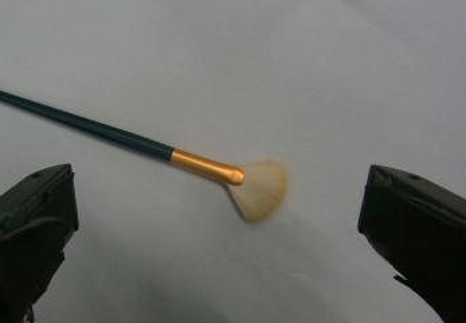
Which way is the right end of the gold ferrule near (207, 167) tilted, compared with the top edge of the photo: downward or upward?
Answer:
downward
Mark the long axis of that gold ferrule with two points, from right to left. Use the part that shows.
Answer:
(243, 180) and (171, 155)
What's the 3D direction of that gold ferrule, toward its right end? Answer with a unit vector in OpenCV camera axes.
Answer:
[0.94, 0.32, 0.06]
